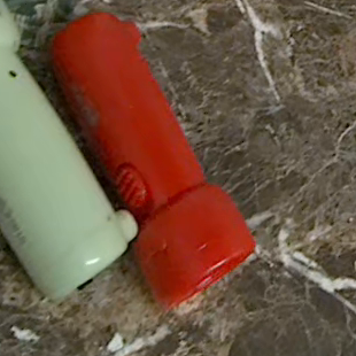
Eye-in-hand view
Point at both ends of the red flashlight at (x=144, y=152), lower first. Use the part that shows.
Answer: (x=212, y=284) and (x=76, y=19)
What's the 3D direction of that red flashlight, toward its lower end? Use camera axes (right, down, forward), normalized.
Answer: (0.48, 0.85, -0.24)
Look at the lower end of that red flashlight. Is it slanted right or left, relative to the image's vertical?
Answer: Right.
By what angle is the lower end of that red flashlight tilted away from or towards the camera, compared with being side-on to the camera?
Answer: Towards the camera by 17 degrees.
